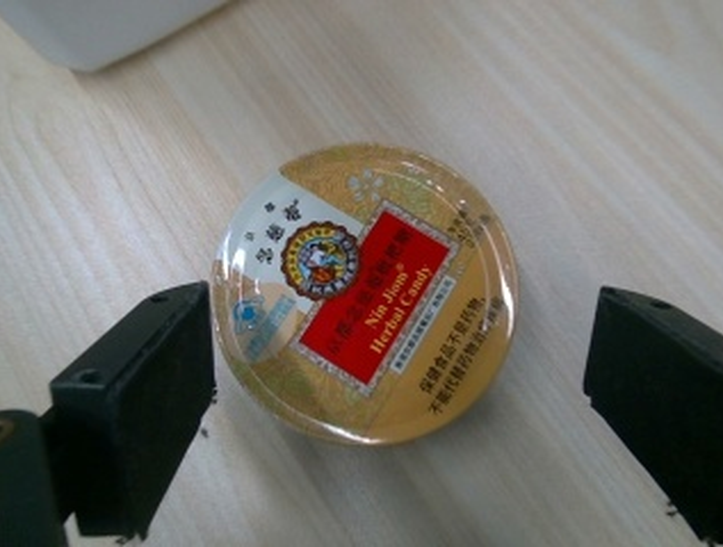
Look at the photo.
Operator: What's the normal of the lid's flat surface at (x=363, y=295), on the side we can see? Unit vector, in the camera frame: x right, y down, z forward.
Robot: (0.02, -0.20, -0.98)
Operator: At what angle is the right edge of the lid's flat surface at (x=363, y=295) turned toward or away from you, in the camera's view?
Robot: away from me by 2 deg
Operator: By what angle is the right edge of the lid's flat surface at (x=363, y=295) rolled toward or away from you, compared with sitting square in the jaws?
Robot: 0 deg
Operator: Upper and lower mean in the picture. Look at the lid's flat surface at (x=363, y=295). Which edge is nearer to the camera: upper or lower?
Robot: the lower edge
